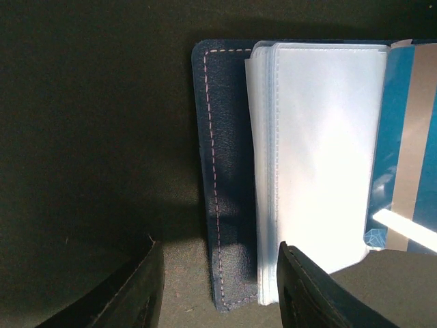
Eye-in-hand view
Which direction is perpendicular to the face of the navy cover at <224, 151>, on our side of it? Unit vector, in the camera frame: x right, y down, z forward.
[0.34, 0.23, -0.91]
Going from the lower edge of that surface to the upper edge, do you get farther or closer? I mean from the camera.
Closer
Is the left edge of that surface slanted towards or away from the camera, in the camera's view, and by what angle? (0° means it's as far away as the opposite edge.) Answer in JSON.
{"direction": "towards", "degrees": 22}
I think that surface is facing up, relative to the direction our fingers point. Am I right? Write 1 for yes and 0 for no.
1
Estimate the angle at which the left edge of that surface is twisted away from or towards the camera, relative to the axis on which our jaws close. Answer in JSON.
{"direction": "towards", "degrees": 21}
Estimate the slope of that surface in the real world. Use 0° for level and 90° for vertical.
2°
